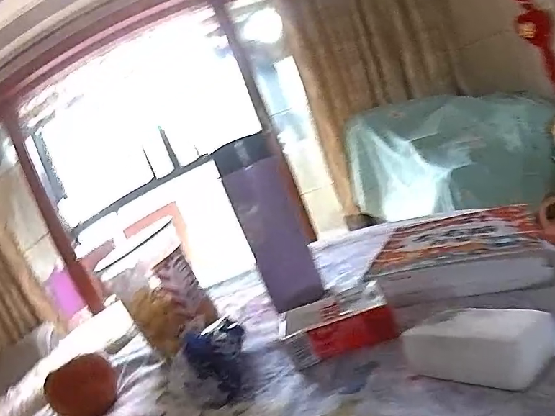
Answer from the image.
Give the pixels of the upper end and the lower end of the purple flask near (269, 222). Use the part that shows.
(240, 139) and (299, 307)
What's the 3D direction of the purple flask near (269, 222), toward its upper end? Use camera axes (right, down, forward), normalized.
[-0.33, -0.94, -0.05]
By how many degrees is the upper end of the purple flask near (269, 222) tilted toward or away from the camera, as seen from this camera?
4° toward the camera
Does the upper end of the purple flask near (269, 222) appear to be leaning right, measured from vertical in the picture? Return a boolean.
false
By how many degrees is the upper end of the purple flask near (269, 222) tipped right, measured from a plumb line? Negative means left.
4
